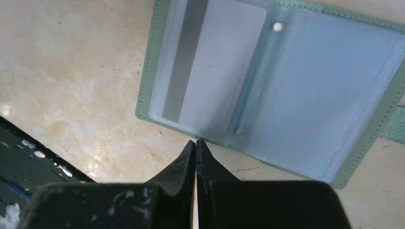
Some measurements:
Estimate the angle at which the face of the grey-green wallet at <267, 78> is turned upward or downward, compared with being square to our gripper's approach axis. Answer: up by 34°
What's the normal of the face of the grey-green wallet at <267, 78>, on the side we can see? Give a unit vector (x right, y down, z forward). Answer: [-0.24, 0.25, -0.94]
